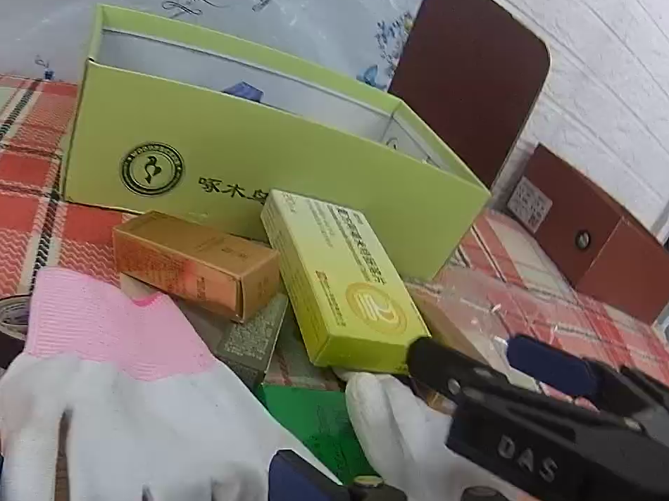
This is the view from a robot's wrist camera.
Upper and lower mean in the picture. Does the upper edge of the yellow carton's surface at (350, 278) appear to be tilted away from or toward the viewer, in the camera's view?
Away.
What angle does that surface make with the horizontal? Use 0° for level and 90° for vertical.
2 deg.
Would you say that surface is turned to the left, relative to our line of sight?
No.
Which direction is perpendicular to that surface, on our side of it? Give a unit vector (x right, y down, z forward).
x=0.44, y=-0.77, z=-0.47
